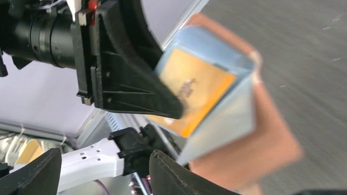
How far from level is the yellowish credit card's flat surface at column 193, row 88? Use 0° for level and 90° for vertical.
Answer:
53 degrees
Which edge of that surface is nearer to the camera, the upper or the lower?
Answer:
the upper edge
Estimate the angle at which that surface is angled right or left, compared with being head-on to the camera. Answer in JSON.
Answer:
{"direction": "left", "degrees": 13}
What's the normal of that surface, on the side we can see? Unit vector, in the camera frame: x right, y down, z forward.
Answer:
(-0.25, 0.55, -0.80)
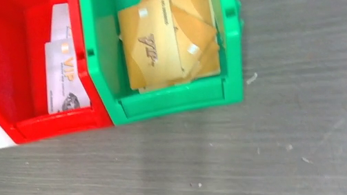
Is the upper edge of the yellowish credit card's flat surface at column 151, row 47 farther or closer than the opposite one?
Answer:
farther
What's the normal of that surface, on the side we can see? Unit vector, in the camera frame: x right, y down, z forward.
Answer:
(-0.16, -0.18, -0.97)
